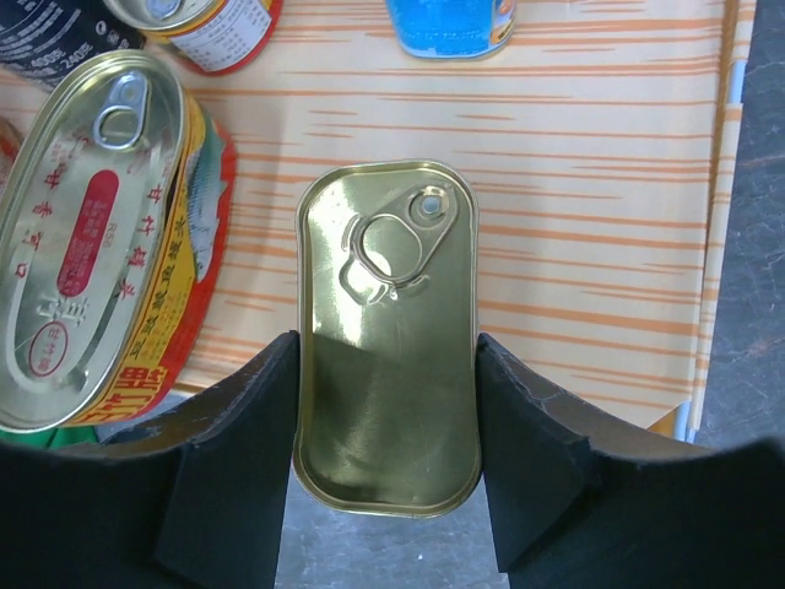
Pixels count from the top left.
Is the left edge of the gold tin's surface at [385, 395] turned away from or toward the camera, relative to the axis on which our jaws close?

Away

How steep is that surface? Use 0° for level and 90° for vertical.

5 deg

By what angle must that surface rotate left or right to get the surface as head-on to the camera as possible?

Turn it 9 deg right

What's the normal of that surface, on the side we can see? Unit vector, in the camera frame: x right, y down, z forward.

(-0.14, -0.18, -0.97)

